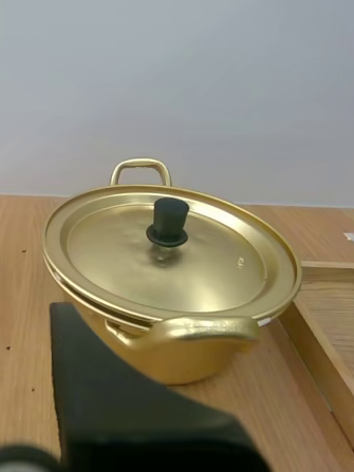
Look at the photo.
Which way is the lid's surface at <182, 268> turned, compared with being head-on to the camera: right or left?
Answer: right
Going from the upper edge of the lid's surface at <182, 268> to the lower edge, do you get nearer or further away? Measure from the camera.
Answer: nearer
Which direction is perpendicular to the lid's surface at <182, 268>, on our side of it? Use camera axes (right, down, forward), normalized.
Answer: x=0.18, y=-0.84, z=-0.51
